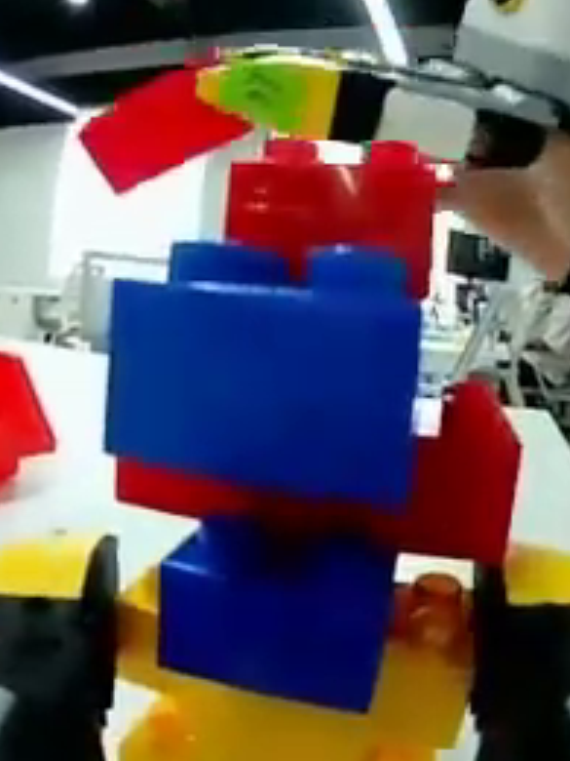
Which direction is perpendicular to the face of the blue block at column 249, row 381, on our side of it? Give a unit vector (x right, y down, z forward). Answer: [-0.29, 0.12, -0.95]
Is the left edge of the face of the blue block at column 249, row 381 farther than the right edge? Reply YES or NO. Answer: YES
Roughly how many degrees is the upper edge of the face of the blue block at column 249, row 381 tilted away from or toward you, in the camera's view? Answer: 7 degrees toward me
